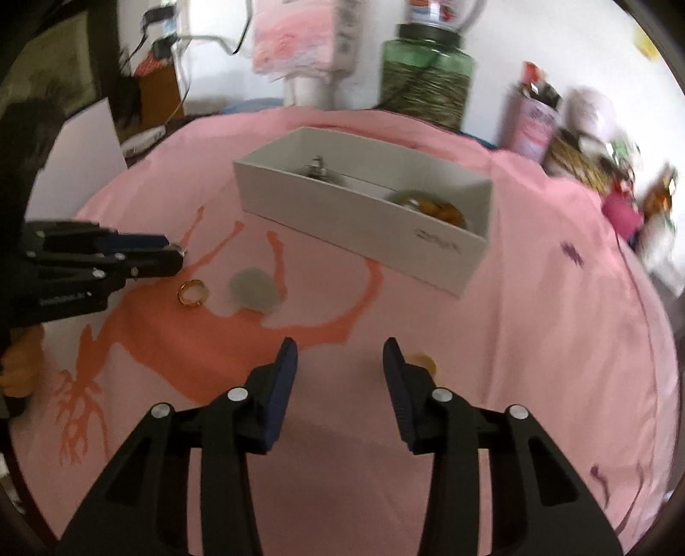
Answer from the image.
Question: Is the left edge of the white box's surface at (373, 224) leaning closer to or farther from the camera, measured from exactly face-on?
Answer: Farther.

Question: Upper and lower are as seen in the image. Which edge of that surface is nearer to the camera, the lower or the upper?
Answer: Upper.

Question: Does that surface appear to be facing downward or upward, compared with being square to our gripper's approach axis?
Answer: Down.

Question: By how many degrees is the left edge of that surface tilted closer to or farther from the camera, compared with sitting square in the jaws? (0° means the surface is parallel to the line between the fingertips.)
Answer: 29° farther.

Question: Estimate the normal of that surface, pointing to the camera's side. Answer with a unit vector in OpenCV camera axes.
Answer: x=-0.48, y=0.65, z=-0.59

